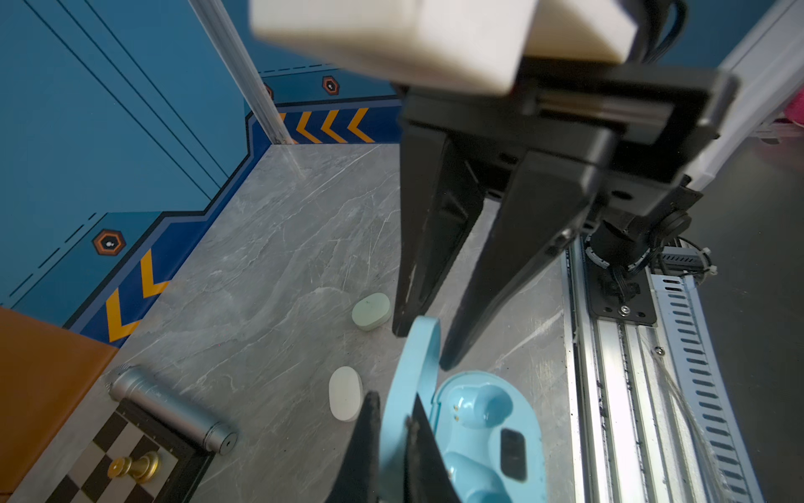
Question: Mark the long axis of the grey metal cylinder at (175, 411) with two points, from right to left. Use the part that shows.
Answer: (232, 448) and (113, 370)

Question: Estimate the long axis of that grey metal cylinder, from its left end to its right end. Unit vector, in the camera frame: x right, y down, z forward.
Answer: (0.93, 0.24, -0.28)

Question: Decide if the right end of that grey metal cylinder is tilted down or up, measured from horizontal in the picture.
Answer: down

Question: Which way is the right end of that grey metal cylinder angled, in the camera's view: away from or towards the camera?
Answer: towards

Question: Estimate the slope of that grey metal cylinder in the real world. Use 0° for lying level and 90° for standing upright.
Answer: 4 degrees

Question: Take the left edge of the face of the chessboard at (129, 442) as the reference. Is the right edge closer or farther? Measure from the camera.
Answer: closer

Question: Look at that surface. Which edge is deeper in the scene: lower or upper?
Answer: upper

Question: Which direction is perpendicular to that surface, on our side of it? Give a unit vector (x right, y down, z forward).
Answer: (-0.17, -0.58, -0.80)

